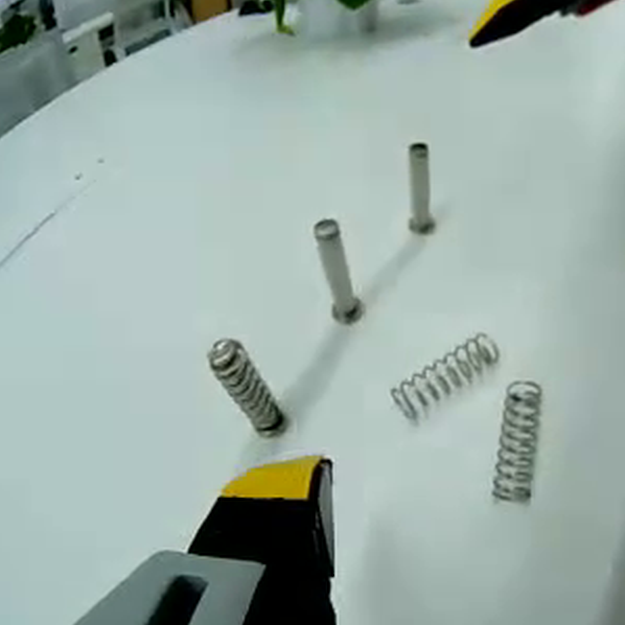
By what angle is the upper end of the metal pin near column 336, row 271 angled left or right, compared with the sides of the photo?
14° left

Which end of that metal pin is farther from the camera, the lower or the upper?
lower

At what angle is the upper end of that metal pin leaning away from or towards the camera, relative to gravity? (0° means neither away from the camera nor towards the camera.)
1° towards

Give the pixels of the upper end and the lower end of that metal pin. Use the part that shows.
column 323, row 219 and column 350, row 322

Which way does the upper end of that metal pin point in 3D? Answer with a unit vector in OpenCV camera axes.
(-0.23, -0.63, -0.74)

